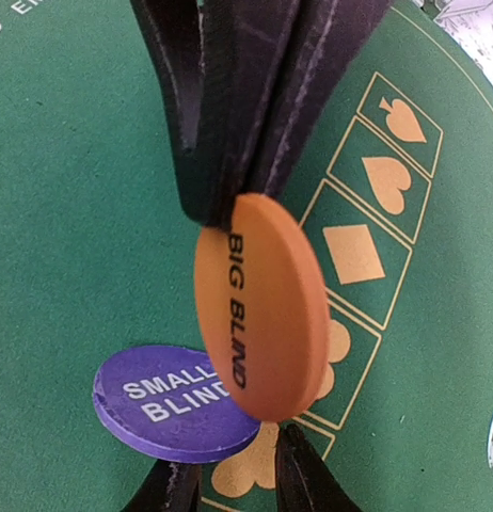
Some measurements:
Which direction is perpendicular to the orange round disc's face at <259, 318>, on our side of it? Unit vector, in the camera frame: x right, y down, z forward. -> x=-0.84, y=0.12, z=-0.53
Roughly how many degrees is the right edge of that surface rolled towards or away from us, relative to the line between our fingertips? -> Towards us by 59°
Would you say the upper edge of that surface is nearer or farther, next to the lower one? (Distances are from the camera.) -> Nearer
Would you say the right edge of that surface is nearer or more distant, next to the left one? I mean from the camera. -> Nearer
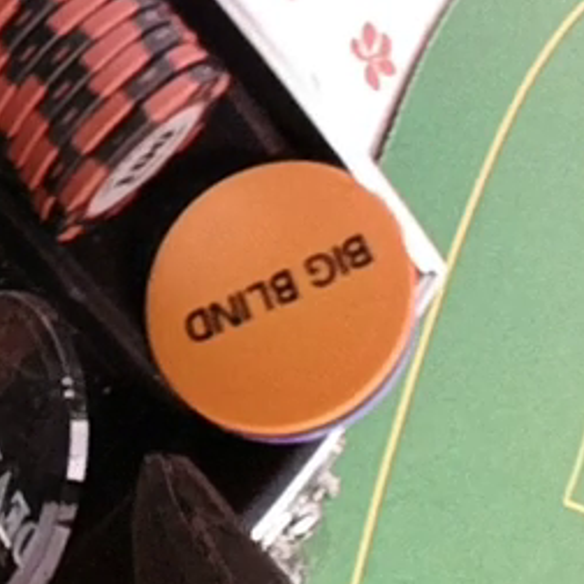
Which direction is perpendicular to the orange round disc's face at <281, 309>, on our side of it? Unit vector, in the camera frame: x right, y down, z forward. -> x=-0.16, y=-0.26, z=-0.95
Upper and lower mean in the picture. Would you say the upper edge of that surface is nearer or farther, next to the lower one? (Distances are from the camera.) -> Farther
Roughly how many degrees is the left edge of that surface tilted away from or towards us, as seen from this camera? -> Away from us by 10°
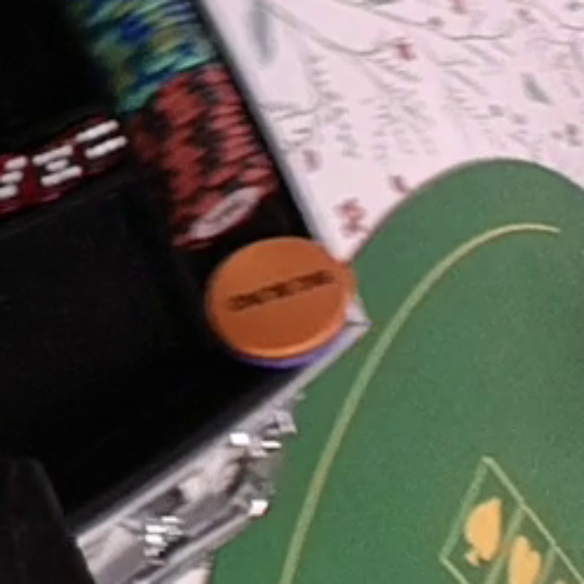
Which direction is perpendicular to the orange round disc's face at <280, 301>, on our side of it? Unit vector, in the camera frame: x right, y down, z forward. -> x=-0.06, y=-0.59, z=-0.81
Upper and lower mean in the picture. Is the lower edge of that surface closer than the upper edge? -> Yes
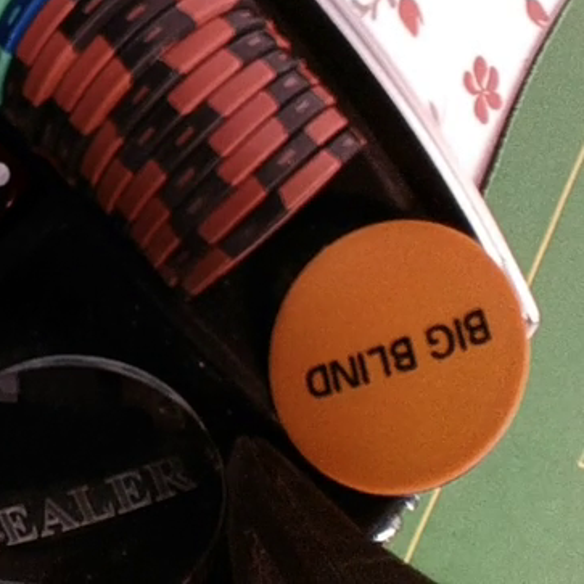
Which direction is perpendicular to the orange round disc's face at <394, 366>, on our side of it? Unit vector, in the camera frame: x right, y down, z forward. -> x=-0.28, y=-0.10, z=-0.95
